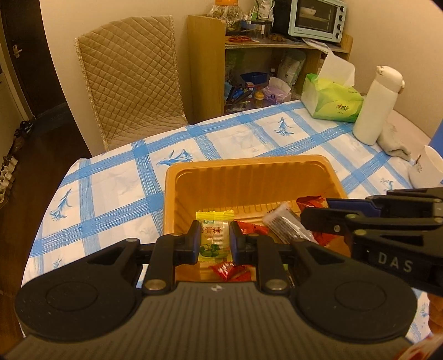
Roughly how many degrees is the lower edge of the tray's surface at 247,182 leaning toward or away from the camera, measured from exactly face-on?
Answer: 37° away.
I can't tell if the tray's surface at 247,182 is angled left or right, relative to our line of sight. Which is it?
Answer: Right.
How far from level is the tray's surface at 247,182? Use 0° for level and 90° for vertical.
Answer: 75°.
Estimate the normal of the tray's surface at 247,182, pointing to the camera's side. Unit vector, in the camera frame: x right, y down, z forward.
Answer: x=0.13, y=0.58, z=-0.80
